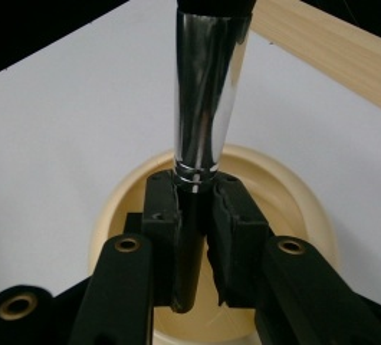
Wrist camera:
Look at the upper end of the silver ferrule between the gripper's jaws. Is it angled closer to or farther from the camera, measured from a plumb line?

Farther.

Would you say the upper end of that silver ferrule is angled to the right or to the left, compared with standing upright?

Right.

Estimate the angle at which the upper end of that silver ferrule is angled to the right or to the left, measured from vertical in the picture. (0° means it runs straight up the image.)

Right by 8°.

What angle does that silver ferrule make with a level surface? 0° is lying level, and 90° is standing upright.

69°.

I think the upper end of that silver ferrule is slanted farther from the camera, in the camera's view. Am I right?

No.

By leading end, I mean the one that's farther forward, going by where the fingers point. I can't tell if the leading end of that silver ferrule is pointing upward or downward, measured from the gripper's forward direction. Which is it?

Down.

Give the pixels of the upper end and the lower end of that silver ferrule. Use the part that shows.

<217, 13> and <191, 191>

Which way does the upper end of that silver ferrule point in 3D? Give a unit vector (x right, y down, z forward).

(0.10, -0.74, -0.66)

